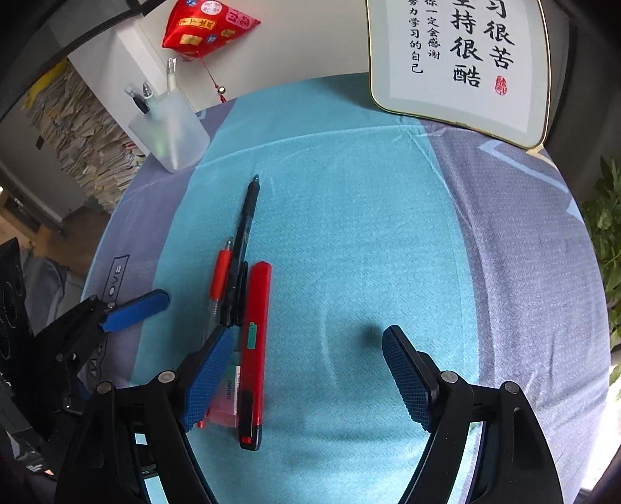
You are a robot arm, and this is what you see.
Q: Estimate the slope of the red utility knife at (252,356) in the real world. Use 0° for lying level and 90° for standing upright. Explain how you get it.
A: Ends: upper (261,261); lower (250,450)
Axis, lower to upper (right, down, forward): [0.00, -0.85, 0.53]
Up: [-0.24, -0.46, -0.85]
Result: 3 degrees
